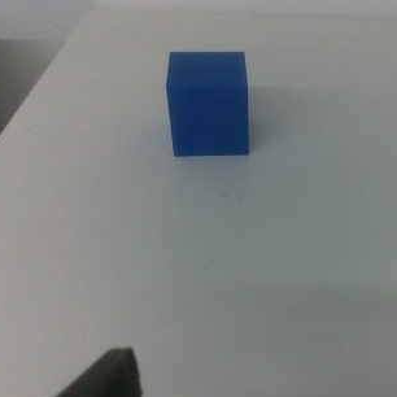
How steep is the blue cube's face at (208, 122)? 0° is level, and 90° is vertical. 89 degrees
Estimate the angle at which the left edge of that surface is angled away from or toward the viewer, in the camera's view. 3 degrees away
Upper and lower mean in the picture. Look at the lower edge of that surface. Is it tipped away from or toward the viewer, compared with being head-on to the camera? away
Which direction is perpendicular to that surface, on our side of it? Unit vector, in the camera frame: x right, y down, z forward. [-0.05, 0.62, -0.79]
